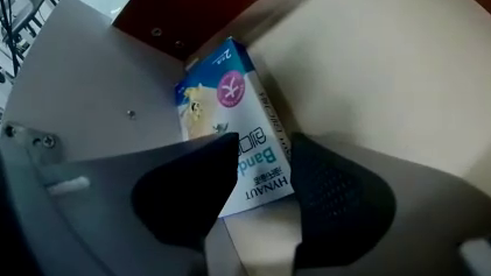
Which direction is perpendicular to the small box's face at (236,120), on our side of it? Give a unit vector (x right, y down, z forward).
x=-0.56, y=0.04, z=-0.83
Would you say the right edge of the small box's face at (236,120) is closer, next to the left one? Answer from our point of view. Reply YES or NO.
YES
